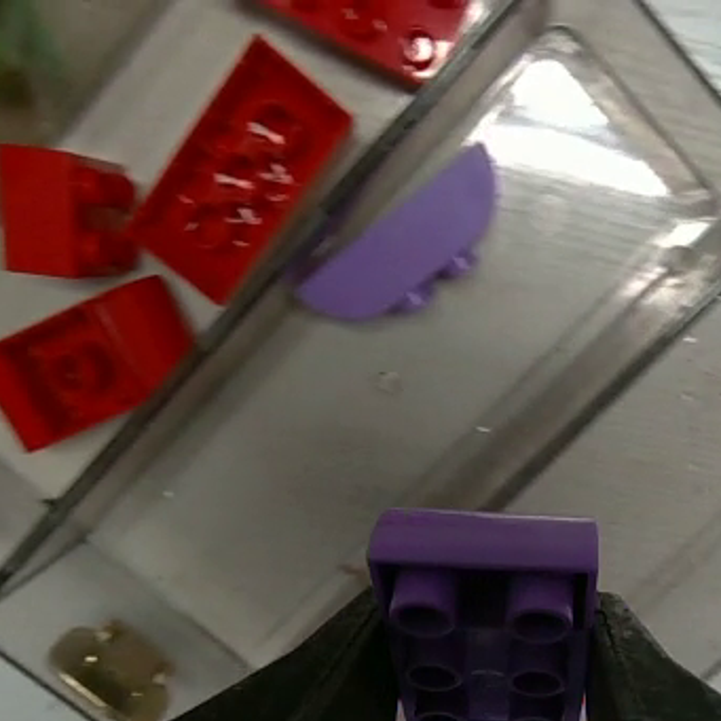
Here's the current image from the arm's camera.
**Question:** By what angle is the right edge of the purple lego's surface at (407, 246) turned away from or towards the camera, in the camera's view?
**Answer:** 6° towards.

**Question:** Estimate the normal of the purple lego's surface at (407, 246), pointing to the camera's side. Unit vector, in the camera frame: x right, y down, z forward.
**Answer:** (-0.15, 0.16, -0.98)

